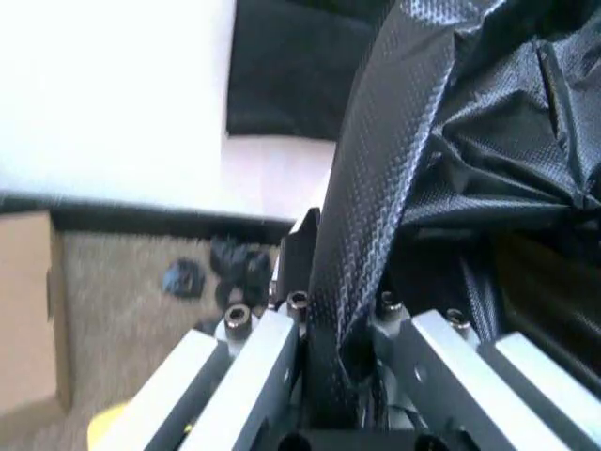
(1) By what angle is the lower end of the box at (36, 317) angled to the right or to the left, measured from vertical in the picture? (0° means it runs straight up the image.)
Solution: 1° right.
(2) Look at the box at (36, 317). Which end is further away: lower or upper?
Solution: Upper.
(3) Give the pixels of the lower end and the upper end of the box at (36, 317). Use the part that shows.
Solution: (38, 428) and (34, 212)
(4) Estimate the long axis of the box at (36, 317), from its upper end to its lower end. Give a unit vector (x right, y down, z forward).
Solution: [0.41, 0.80, -0.44]
